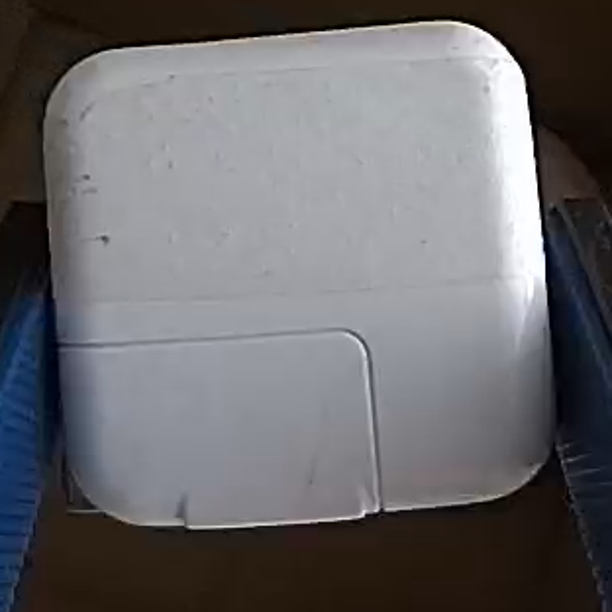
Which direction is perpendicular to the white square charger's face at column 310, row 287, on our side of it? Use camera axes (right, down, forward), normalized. (-0.03, 0.03, -1.00)
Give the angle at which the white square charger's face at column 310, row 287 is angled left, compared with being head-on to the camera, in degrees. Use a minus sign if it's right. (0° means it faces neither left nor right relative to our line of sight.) 2
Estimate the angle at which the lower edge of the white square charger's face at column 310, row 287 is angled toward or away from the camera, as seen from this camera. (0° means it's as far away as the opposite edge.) Away by 1 degree
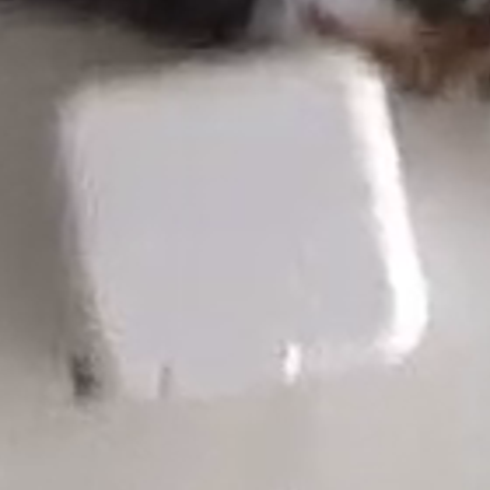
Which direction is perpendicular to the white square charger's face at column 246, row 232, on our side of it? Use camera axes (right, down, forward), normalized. (-0.01, -0.02, -1.00)
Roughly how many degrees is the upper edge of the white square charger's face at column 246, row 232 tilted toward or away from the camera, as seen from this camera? Away by 1 degree
